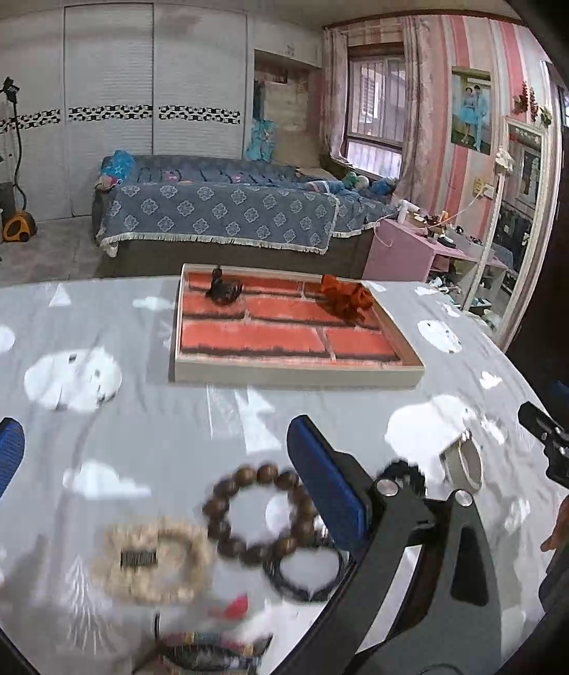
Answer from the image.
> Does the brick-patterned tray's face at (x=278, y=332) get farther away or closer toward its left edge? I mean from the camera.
closer
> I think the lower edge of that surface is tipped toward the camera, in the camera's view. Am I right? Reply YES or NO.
YES
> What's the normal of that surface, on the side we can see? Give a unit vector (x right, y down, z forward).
(0.23, -0.79, -0.56)
